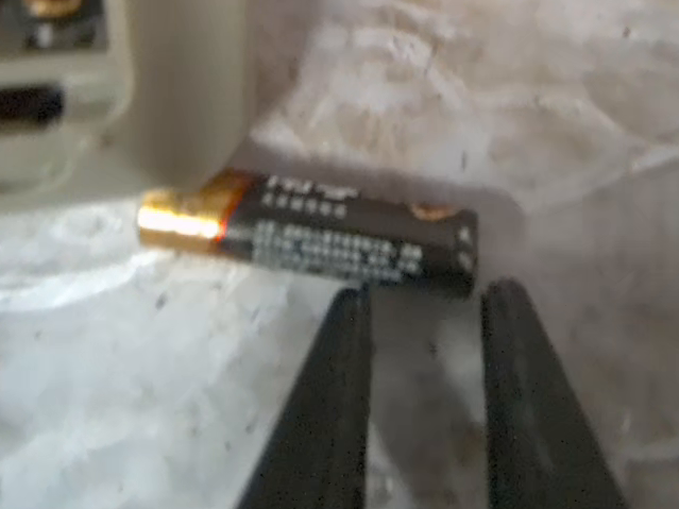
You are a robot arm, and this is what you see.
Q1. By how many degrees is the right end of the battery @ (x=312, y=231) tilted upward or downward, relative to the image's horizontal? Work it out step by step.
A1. Ends: right (x=477, y=257); left (x=140, y=203)
Result: down by 9 deg

